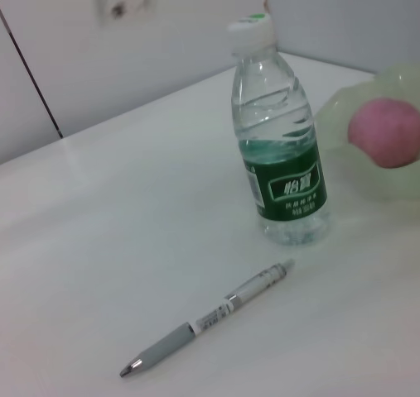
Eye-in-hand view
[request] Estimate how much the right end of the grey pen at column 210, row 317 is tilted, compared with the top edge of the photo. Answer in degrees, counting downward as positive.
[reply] -34
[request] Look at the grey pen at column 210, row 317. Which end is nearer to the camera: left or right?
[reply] the left end
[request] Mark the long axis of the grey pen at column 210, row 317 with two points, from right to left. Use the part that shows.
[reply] column 293, row 260 and column 121, row 377
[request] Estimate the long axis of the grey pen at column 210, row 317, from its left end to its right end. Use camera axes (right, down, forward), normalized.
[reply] (0.82, -0.46, 0.34)
